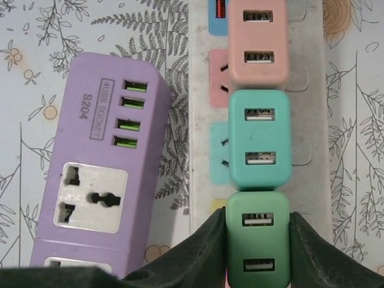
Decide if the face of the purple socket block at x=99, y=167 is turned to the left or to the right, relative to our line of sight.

Left.

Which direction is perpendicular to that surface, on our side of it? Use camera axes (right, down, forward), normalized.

[-0.13, -0.18, -0.97]

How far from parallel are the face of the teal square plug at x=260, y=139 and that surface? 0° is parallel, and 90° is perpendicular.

1°.

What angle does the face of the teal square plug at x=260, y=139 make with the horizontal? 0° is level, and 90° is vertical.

1°.

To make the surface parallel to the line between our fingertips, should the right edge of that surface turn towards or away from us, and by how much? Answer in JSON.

{"turn": "towards", "degrees": 4}

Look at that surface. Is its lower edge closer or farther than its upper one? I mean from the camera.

Closer.

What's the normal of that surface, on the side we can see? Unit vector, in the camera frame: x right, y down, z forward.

[-0.14, -0.20, -0.97]

